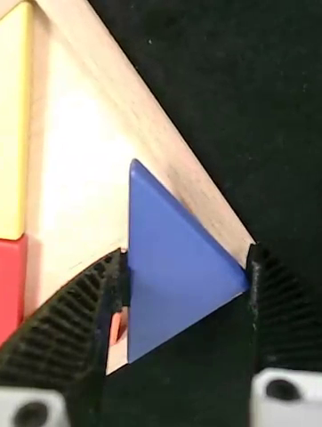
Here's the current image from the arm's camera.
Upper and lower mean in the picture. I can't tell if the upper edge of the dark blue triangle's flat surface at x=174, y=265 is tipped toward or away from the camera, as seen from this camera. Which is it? Toward the camera.
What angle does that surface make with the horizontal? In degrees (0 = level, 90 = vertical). 13 degrees.
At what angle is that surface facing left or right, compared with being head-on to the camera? Left by 8 degrees.
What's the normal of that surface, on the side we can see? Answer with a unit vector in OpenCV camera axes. (-0.15, 0.32, -0.93)
